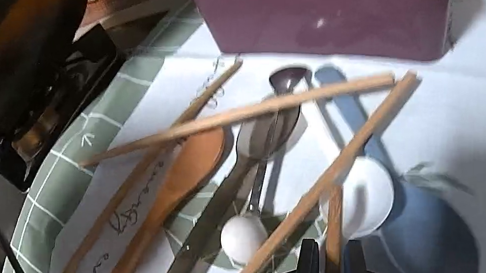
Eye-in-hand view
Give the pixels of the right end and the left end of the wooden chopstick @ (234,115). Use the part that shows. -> (394,78) and (81,165)
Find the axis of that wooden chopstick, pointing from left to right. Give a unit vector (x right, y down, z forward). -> (0.91, -0.22, -0.34)
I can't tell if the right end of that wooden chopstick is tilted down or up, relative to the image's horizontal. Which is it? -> Up.
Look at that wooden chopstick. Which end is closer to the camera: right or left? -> The right end.
